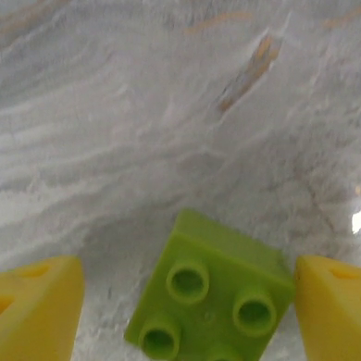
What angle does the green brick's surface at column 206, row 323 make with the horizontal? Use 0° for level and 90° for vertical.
3 degrees
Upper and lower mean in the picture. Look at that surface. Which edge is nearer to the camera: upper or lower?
the upper edge
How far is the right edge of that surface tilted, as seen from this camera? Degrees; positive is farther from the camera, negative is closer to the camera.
-4
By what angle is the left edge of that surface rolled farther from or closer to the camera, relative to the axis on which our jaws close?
farther from the camera by 6 degrees
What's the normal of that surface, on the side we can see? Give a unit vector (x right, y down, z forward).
(-0.12, 0.18, -0.98)
